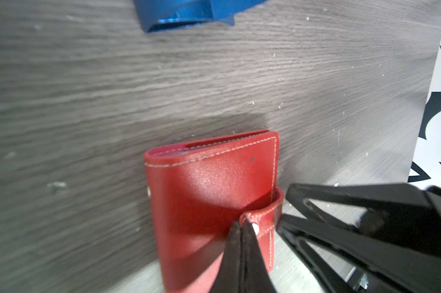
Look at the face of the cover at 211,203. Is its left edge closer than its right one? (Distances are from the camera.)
Yep.

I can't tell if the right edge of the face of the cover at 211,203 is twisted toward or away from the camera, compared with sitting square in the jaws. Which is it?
Away.

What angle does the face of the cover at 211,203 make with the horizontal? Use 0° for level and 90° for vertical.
1 deg.

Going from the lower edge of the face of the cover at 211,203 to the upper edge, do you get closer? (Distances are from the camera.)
Yep.

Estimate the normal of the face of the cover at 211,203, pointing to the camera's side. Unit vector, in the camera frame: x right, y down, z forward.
(0.46, 0.25, -0.85)

